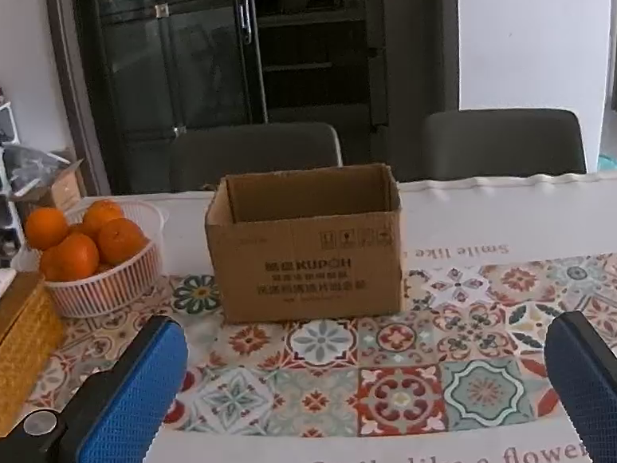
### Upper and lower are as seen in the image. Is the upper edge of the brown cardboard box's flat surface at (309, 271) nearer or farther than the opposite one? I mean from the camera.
nearer

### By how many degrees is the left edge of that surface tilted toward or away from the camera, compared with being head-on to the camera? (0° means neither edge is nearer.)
away by 3 deg

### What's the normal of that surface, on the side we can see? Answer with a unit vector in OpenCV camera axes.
x=-0.04, y=0.52, z=-0.86

